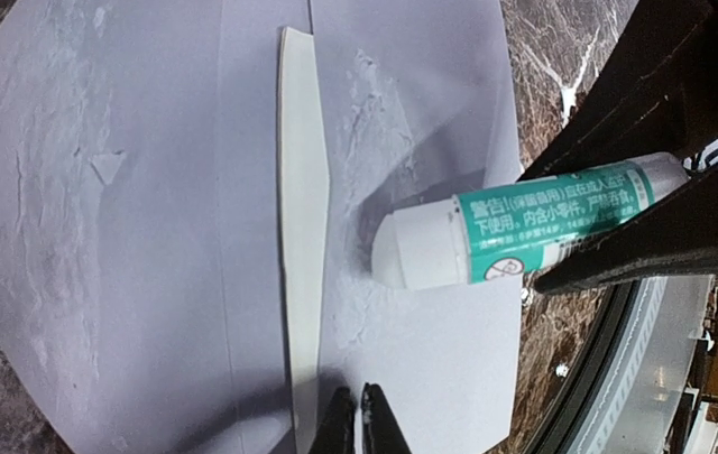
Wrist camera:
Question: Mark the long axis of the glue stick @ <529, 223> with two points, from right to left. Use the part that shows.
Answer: <685, 169> and <371, 268>

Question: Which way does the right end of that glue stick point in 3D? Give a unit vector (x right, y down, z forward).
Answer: [0.96, -0.26, -0.14]

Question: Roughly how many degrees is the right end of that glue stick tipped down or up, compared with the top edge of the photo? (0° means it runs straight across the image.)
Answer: 18° up

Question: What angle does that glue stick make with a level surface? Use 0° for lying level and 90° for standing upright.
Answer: 39°

